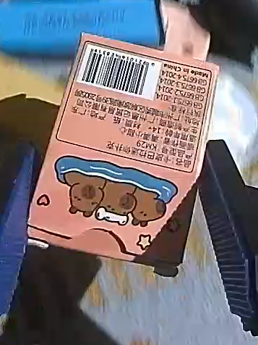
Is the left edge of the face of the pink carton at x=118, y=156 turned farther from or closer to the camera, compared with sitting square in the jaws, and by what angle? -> closer to the camera by 1°
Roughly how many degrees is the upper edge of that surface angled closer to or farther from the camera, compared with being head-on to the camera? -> farther from the camera by 6°
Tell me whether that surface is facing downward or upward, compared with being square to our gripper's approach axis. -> upward
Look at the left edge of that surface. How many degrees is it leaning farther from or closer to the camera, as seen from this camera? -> closer to the camera by 3°
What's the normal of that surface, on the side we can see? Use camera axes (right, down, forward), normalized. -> [0.07, -0.08, -0.99]
